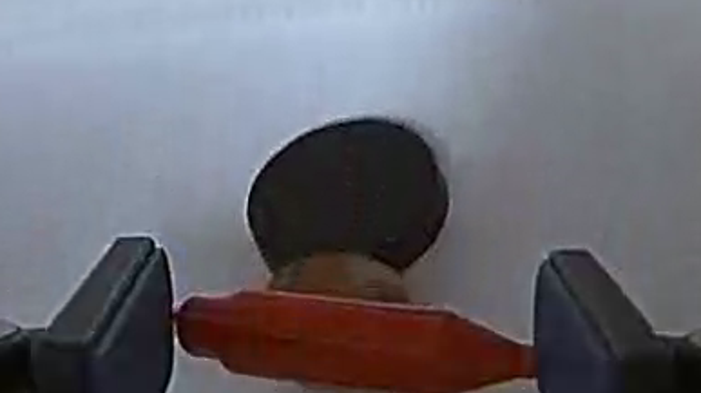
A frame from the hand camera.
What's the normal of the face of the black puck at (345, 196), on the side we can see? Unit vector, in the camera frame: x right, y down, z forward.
(-0.35, -0.59, -0.73)

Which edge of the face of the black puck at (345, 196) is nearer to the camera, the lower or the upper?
the lower edge

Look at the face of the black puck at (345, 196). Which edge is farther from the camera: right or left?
the left edge

